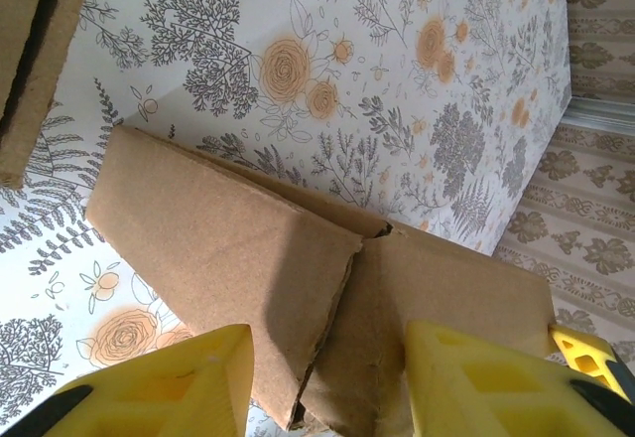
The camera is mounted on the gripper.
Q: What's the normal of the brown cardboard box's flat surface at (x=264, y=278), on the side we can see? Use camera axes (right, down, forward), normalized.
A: (-0.63, -0.07, -0.78)
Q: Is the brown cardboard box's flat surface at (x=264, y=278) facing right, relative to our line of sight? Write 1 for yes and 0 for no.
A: 0
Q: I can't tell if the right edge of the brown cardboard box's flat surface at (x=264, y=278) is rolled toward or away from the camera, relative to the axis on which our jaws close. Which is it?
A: Toward.
